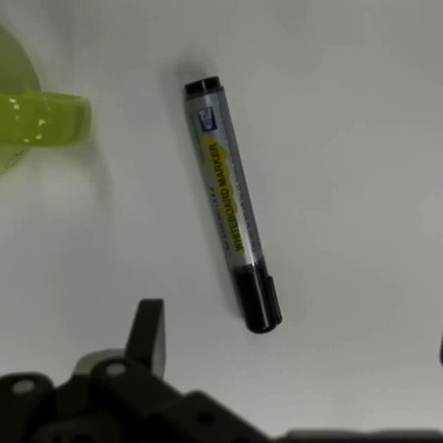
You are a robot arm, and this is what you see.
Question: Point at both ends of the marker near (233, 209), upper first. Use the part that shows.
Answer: (199, 80) and (265, 332)

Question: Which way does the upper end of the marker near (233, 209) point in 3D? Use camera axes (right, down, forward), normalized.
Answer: [-0.26, -0.94, -0.23]

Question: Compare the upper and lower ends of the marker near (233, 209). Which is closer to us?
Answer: the upper end

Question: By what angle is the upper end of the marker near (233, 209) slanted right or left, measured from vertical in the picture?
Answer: 15° left

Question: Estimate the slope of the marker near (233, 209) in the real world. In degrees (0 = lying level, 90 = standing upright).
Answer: 1°

